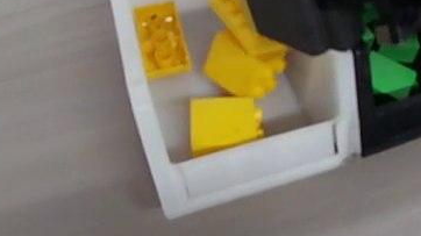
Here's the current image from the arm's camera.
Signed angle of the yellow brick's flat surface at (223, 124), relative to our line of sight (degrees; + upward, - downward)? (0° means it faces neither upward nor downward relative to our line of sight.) 30
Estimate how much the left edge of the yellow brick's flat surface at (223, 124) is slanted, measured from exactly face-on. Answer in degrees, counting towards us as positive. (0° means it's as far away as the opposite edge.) -1
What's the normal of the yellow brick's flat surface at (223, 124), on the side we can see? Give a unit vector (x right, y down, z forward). [-0.04, -0.52, -0.86]
